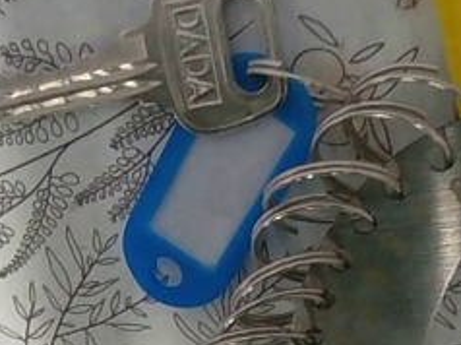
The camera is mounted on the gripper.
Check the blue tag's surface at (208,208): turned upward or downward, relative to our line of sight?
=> Down
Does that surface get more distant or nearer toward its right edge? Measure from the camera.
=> Nearer
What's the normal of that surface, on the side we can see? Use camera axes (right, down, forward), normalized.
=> x=-0.23, y=0.23, z=-0.94
